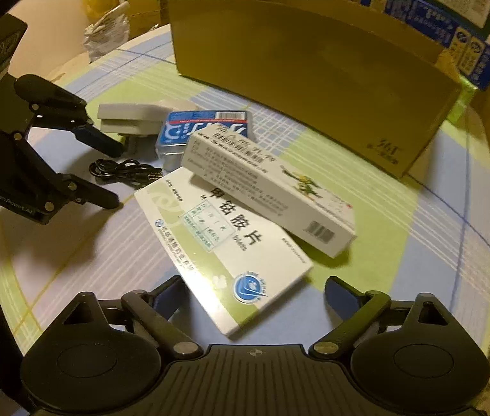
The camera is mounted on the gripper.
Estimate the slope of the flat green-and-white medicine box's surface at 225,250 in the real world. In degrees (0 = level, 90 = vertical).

1°

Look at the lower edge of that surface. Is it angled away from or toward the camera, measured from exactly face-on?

toward

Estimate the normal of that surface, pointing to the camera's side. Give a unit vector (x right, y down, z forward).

x=0.04, y=-0.52, z=-0.85

